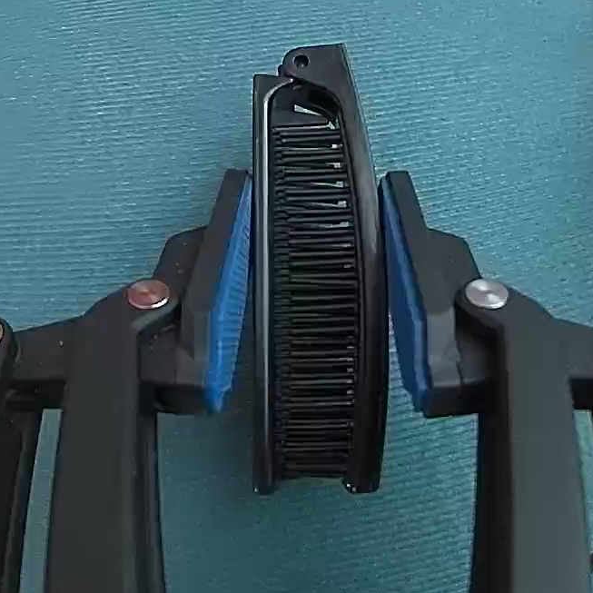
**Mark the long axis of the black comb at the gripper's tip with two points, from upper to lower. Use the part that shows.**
column 303, row 46 and column 326, row 494

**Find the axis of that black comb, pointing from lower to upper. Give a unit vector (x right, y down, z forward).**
[-0.04, -0.99, 0.12]

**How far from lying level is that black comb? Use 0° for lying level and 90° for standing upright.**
7°.

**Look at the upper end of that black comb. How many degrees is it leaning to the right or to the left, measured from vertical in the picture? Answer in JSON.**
{"direction": "left", "degrees": 3}

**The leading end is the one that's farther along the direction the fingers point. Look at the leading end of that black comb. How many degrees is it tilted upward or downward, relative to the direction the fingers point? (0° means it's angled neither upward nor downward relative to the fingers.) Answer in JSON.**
{"direction": "up", "degrees": 42}

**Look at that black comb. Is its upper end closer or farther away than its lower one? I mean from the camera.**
Farther away.

